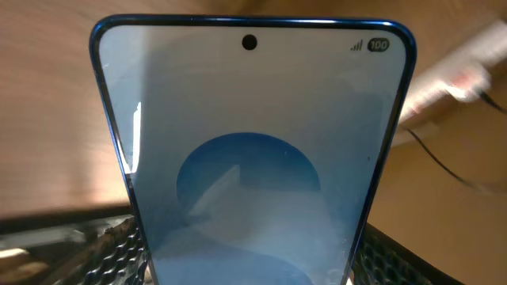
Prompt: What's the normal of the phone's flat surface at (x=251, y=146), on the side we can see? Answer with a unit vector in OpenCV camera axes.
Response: (-0.06, 0.46, -0.89)

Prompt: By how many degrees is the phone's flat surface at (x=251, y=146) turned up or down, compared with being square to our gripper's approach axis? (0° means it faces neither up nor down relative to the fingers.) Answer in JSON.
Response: {"direction": "down", "degrees": 1}

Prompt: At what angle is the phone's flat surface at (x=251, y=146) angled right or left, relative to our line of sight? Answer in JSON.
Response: {"direction": "left", "degrees": 4}

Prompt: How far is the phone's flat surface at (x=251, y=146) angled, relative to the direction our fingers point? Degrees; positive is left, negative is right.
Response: 3

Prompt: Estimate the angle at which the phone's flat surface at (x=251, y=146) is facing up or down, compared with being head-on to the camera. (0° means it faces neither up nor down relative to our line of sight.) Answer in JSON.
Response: {"direction": "down", "degrees": 28}

